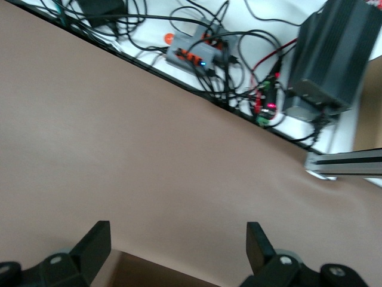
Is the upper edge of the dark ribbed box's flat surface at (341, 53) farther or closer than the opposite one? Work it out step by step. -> Normal (right, down, forward): x=0.16, y=-0.08, z=-0.98
Result: farther
